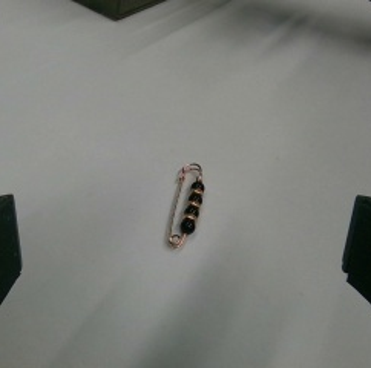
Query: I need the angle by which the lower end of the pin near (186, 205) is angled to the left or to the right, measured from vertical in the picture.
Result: left by 13 degrees
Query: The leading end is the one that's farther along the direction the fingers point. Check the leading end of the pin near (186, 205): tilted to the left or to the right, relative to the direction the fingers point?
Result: right
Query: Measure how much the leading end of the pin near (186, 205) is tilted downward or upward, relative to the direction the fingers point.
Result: up by 31 degrees
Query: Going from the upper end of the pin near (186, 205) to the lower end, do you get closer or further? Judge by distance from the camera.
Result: closer
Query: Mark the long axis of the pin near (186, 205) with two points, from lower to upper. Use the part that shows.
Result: (176, 248) and (195, 163)
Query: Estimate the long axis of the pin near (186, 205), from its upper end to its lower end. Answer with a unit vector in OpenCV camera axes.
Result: [-0.17, 0.72, -0.67]
